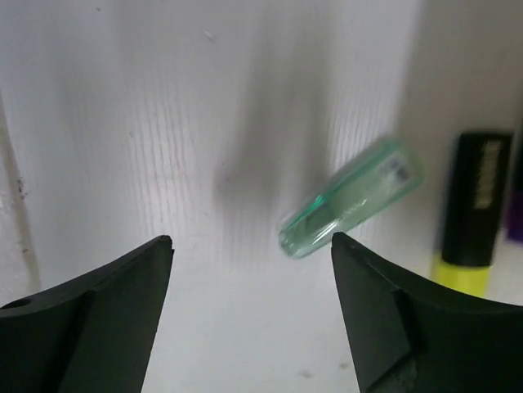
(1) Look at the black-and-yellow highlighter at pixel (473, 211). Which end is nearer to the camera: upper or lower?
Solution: the upper end
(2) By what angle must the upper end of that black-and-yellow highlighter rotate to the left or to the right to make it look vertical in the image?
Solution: turn it to the left by 13 deg
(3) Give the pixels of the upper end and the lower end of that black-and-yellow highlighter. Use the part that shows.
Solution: (491, 130) and (456, 290)
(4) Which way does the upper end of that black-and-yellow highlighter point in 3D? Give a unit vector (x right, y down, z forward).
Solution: (0.01, -0.96, -0.29)
